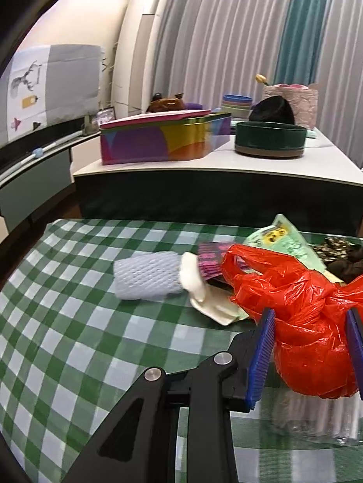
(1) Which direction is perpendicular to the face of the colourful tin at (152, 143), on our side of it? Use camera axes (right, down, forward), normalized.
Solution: (-0.36, 0.56, -0.75)
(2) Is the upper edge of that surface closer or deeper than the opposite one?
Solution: closer
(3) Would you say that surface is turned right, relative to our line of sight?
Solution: nope
